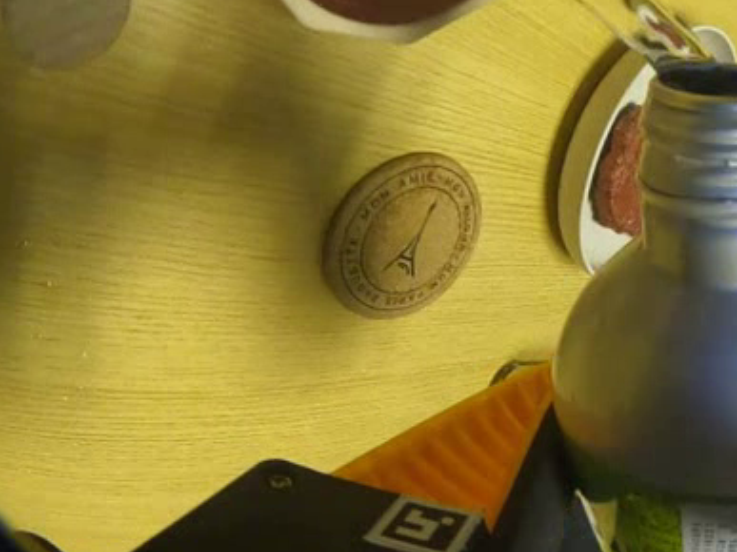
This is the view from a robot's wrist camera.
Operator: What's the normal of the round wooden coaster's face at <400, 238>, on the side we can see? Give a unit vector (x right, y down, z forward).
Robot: x=0.58, y=0.41, z=-0.70
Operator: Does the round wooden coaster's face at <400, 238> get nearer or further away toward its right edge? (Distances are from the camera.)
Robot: Further away.
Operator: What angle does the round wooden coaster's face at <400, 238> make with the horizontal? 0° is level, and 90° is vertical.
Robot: 1 deg.
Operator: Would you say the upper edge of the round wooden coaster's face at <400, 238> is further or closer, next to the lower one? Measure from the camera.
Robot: Closer.
